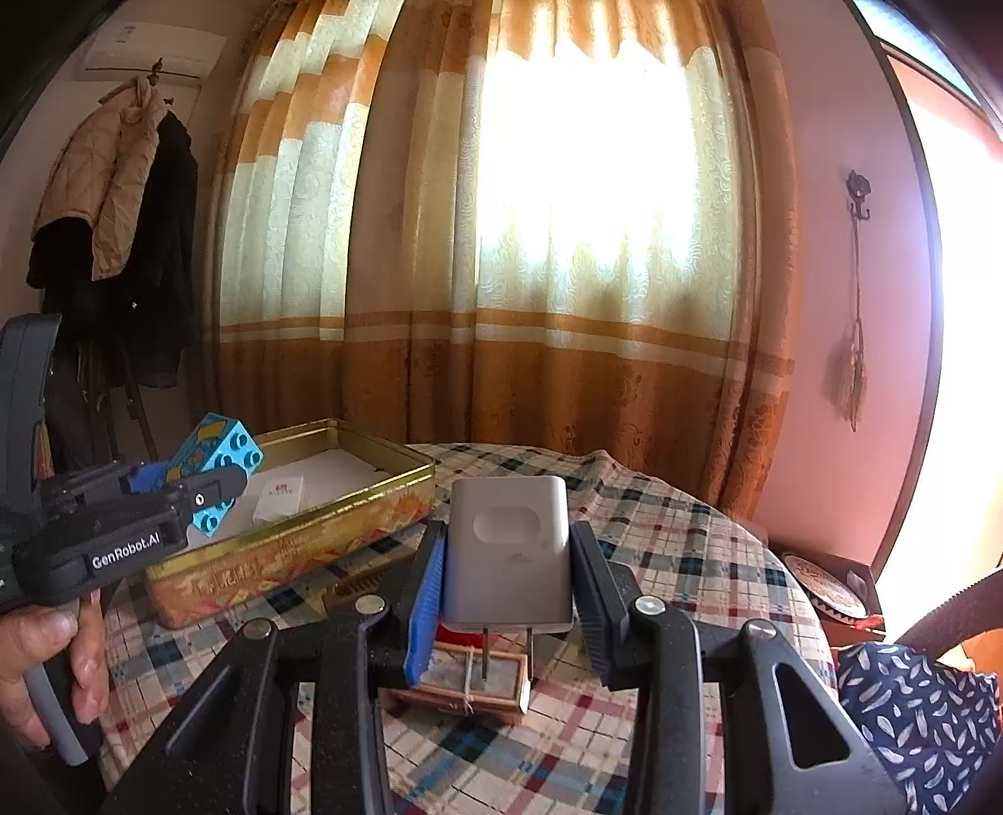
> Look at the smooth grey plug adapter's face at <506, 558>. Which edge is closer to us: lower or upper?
The lower edge
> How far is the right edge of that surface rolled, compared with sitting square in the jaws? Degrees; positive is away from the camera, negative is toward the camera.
-3
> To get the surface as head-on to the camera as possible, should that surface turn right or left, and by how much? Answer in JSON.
{"turn": "right", "degrees": 3}
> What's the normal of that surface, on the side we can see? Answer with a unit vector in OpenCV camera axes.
x=-0.05, y=-0.62, z=-0.78
